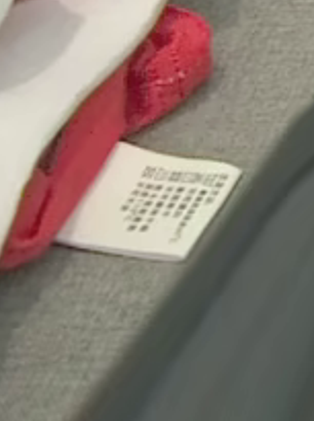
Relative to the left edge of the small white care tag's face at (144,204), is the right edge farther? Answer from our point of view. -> No
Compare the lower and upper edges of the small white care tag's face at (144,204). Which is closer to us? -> Lower
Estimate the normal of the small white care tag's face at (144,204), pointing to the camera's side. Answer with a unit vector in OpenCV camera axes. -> x=-0.28, y=-0.59, z=-0.76
